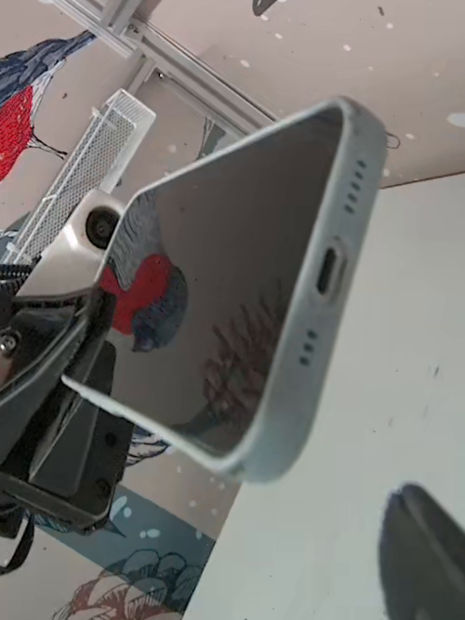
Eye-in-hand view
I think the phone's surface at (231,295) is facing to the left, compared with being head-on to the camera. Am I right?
Yes
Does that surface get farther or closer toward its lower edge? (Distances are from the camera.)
Closer
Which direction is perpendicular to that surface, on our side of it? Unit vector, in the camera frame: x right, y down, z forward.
[-0.84, -0.35, -0.42]
